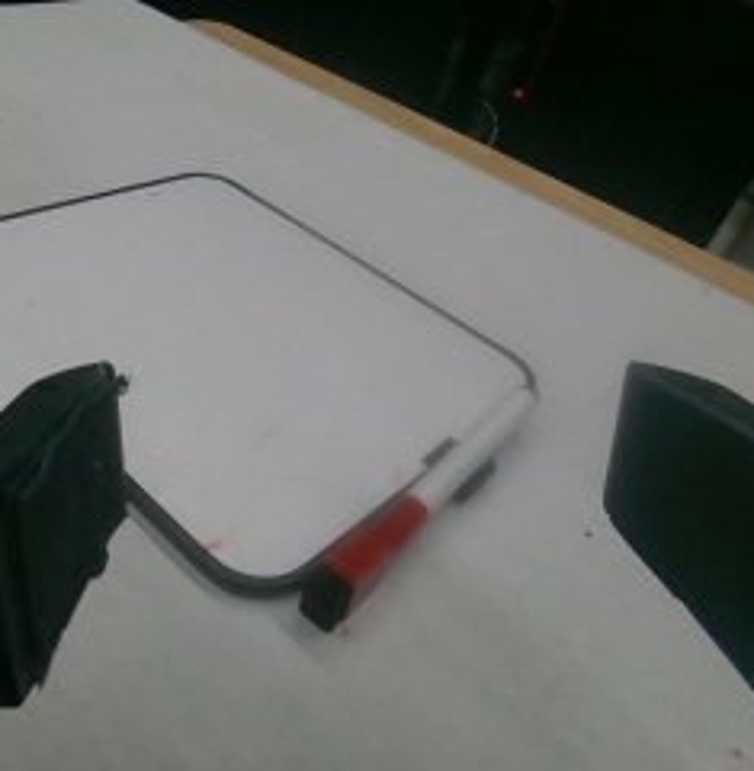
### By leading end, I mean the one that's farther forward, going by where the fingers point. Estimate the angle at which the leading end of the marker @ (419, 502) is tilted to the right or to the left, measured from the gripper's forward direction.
38 degrees right.

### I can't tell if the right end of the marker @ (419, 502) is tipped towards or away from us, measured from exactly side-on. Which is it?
Away.

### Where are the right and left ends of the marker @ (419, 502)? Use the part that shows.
(532, 392) and (305, 613)

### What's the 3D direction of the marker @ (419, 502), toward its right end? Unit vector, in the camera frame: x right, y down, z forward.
[0.54, -0.36, 0.76]

